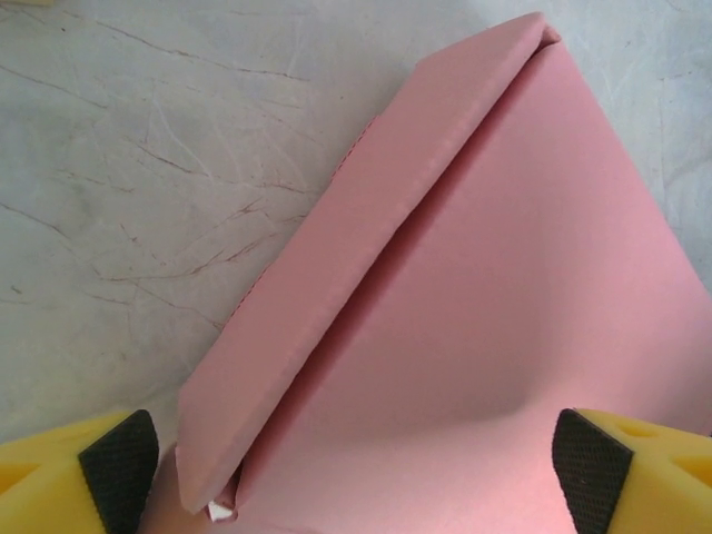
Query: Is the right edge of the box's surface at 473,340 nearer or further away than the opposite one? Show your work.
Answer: Normal (right, down, forward): (0.43, 0.23, -0.87)
Result: Further away.
